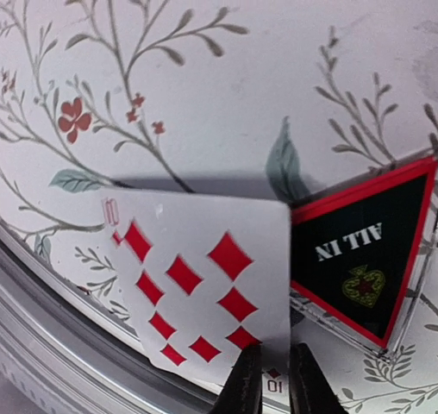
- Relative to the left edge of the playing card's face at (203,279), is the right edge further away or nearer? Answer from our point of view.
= Nearer.
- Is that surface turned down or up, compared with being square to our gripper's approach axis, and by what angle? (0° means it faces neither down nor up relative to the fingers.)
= 8 degrees up.
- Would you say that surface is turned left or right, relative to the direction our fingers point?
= Left.
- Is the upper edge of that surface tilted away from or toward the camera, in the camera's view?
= Toward.
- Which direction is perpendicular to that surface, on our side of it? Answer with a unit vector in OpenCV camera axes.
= x=-0.37, y=0.30, z=-0.88
